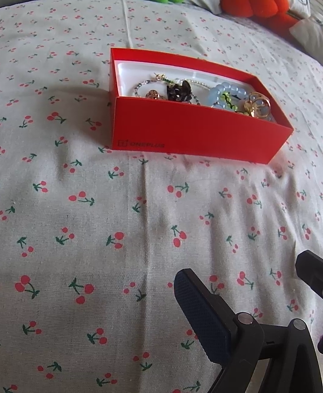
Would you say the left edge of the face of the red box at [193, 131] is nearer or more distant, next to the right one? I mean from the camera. Nearer.
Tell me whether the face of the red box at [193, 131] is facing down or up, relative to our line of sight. Down.
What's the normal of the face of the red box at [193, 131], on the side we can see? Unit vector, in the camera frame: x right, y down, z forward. [0.11, 0.86, -0.50]
